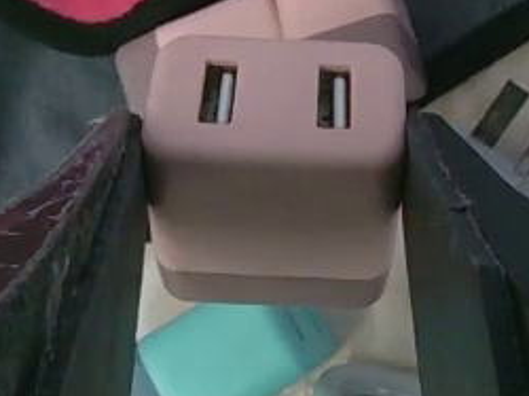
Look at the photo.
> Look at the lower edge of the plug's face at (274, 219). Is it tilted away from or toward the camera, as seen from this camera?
Away.
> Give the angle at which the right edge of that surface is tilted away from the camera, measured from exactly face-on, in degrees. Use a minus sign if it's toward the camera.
-6
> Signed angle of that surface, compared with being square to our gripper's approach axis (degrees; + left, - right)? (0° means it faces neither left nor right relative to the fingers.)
2
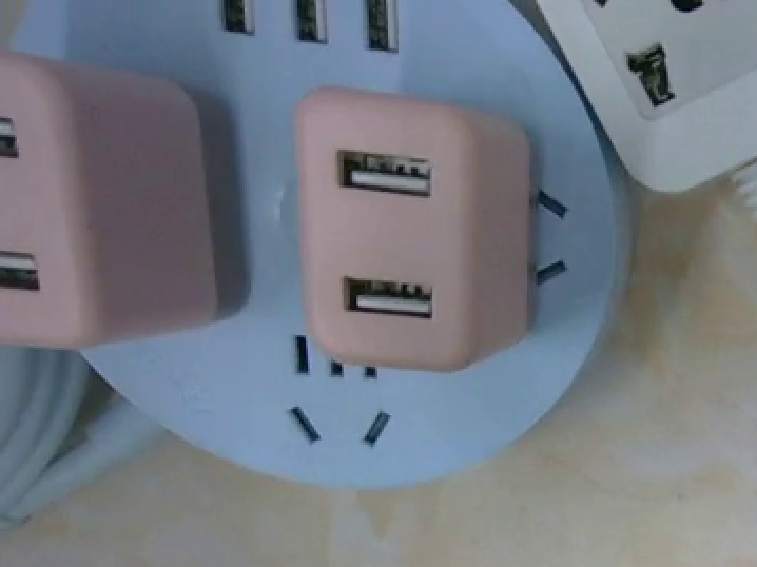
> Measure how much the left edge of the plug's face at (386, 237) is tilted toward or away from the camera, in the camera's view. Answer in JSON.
{"direction": "away", "degrees": 17}
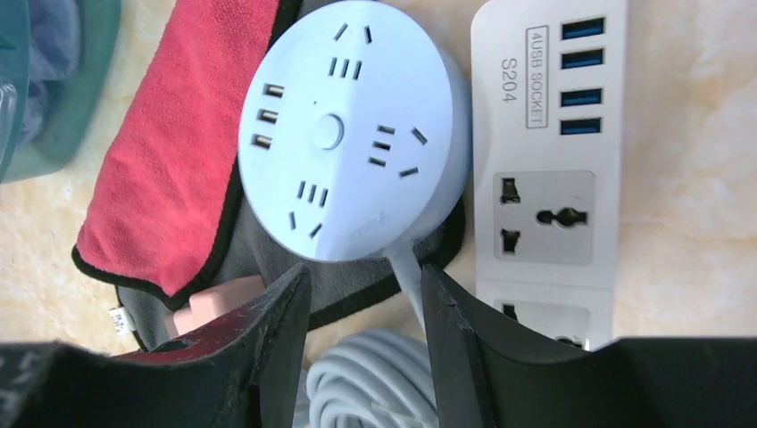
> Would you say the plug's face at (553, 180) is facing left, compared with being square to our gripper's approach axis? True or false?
True.
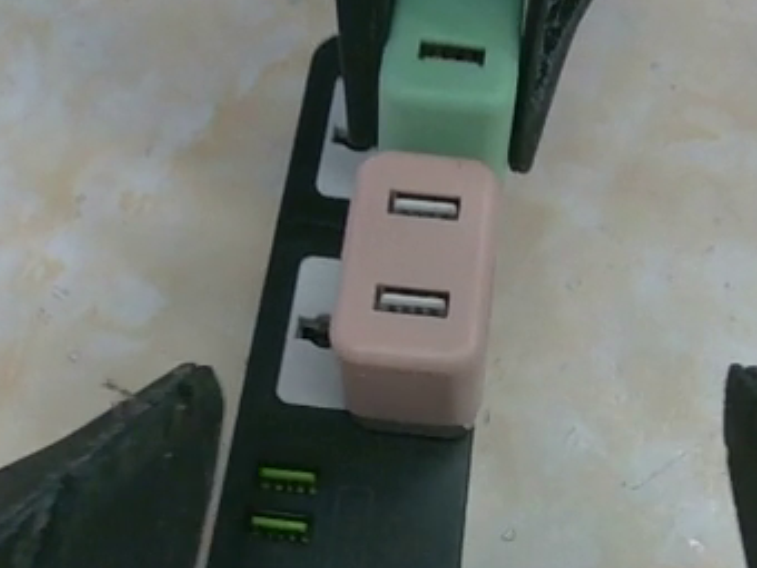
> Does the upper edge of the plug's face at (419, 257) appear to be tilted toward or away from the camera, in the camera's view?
Away.
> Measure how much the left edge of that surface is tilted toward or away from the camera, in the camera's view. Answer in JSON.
{"direction": "away", "degrees": 1}
